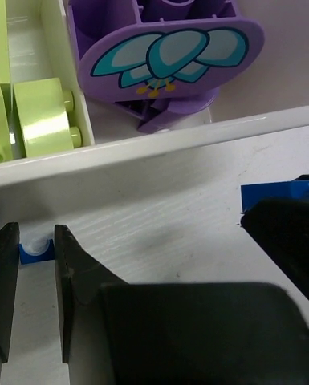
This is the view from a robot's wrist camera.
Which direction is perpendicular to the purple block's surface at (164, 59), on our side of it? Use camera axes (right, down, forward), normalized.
[0.18, 0.95, -0.27]
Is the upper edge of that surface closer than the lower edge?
Yes
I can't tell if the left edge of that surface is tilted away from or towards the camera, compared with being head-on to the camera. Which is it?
Towards
